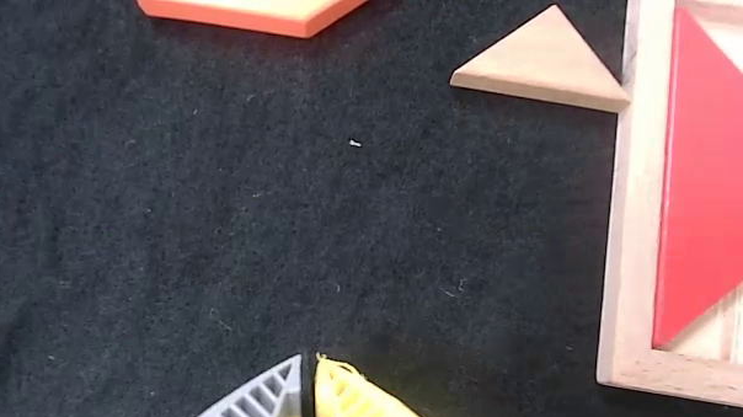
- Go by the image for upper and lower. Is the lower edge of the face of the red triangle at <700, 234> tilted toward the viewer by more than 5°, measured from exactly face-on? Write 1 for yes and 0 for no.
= 1
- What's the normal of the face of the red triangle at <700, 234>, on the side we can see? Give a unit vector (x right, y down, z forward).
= x=0.04, y=-0.31, z=-0.95
